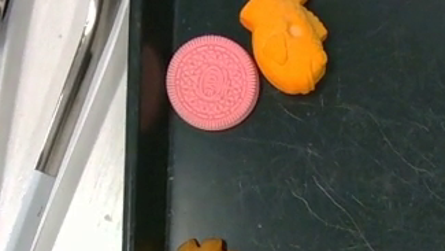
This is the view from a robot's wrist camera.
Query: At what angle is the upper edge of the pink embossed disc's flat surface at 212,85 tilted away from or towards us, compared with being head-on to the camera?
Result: 16° away from us.
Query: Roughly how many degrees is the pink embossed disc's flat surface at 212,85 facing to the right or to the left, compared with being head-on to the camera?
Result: 10° to the left.
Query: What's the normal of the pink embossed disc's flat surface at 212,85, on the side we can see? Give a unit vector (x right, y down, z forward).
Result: [-0.15, -0.22, -0.96]
